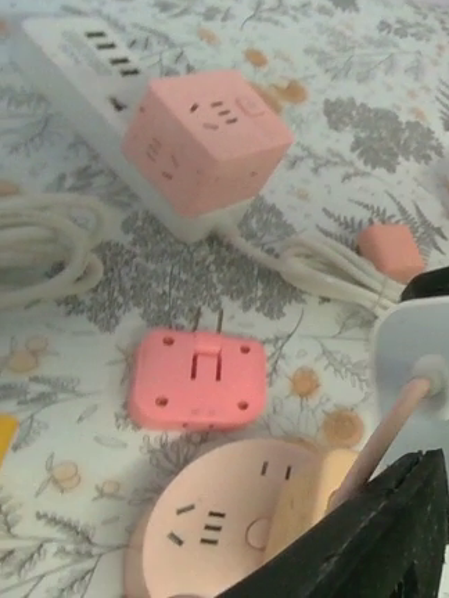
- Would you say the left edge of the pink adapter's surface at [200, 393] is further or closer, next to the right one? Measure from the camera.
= Closer
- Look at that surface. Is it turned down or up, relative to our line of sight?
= Up
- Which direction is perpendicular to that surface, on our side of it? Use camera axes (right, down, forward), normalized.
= [0.31, -0.46, -0.83]
